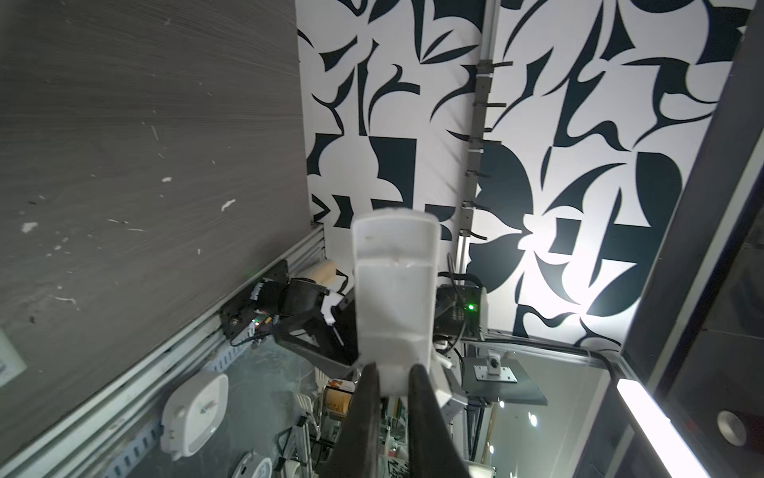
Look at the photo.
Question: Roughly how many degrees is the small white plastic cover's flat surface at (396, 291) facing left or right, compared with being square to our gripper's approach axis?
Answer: 3 degrees left.

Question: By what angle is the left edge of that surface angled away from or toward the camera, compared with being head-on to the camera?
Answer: 2 degrees away from the camera.

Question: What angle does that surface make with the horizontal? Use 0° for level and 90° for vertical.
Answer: 80 degrees.

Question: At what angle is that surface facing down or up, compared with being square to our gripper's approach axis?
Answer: 10 degrees up.

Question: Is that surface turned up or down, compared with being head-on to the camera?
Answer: Down.

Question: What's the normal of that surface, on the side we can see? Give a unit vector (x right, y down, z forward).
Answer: x=-0.07, y=0.33, z=-0.94

